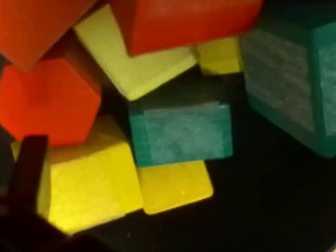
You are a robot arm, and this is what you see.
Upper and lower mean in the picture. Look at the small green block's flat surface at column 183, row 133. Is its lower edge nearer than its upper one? nope
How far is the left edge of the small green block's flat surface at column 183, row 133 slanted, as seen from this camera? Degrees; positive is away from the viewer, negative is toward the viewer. -6
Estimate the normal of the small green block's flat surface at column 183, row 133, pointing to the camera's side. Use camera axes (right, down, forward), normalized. [0.07, 0.50, -0.86]
